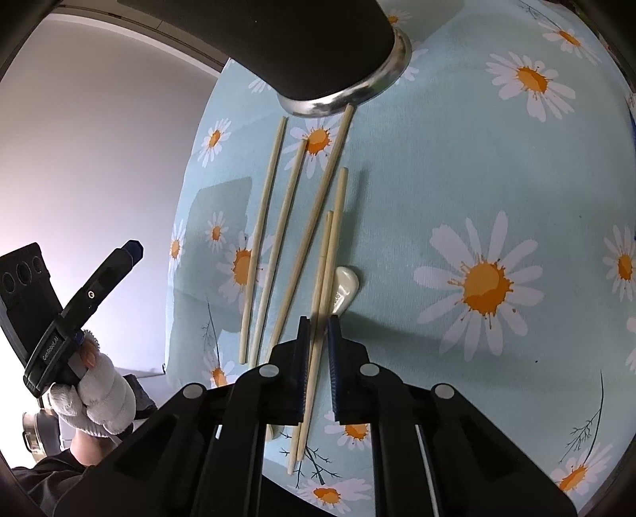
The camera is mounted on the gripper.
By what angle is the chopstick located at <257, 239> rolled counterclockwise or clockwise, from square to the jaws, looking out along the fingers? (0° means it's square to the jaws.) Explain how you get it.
Ends: upper <284, 116>; lower <241, 364>
Axis, lower to upper (right, down, forward): [0.17, -0.99, 0.01]
Fingers: [-0.01, -0.23, 0.97]
Result: CW by 10 deg
